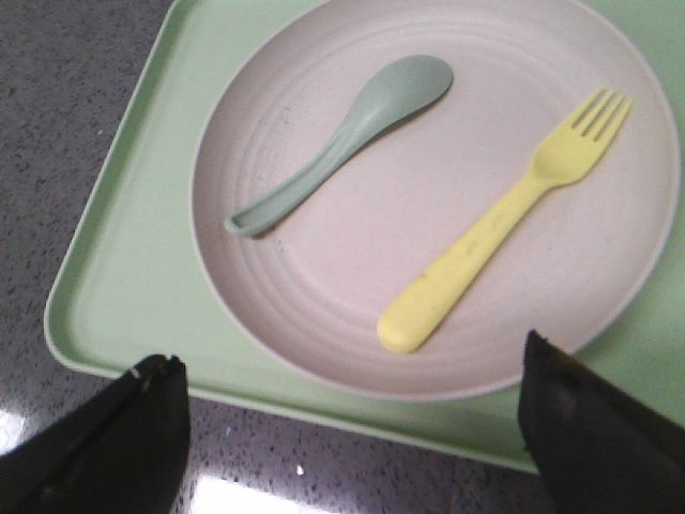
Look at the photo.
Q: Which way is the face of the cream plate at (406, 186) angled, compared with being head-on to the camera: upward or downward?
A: up
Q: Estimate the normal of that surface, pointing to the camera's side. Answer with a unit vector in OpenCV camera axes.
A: x=-0.21, y=-0.33, z=-0.92
